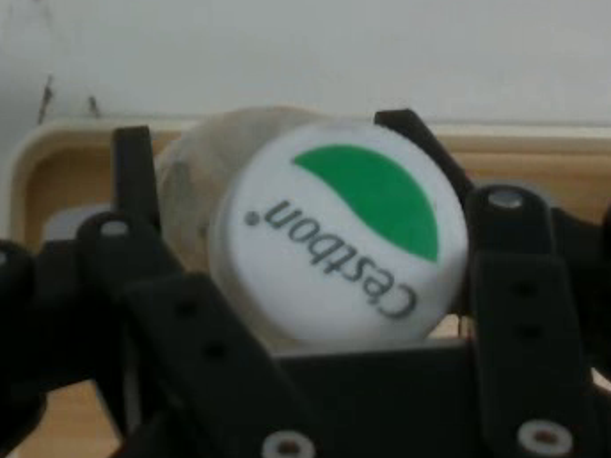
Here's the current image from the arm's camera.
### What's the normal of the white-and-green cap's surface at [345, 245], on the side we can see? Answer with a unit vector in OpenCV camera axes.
[-0.01, -0.42, -0.91]

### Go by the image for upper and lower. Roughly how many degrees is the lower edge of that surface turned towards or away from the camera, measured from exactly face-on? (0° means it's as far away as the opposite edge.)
towards by 24°

